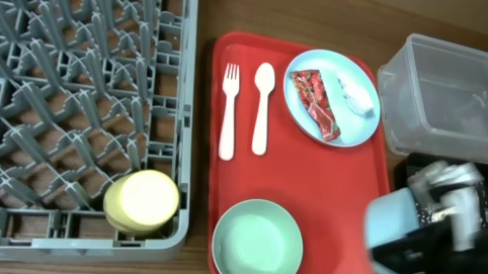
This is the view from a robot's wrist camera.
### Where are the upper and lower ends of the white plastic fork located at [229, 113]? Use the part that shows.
[232, 63] and [225, 160]

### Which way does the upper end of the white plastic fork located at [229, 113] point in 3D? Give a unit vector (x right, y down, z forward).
x=0.05, y=-0.91, z=0.41

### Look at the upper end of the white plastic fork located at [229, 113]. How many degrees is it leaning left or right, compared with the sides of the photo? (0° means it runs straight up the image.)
4 degrees right

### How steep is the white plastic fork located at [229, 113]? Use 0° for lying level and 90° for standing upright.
0 degrees

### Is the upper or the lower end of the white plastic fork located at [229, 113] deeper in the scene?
the upper end

